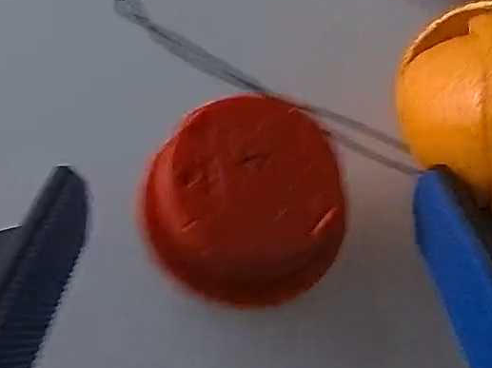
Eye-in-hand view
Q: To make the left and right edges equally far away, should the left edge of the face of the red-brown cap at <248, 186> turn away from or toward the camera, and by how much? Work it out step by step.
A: Normal (right, down, forward): (0.10, -0.31, -0.95)
Result: turn it away from the camera by 6 degrees
